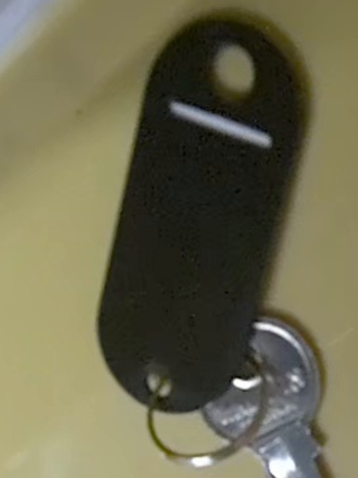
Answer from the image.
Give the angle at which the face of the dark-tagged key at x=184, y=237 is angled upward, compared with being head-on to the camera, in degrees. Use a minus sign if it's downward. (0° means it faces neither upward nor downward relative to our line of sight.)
-2

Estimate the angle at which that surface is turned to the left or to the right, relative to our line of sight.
19 degrees left

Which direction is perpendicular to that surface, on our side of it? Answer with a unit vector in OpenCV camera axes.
[-0.33, 0.03, -0.94]

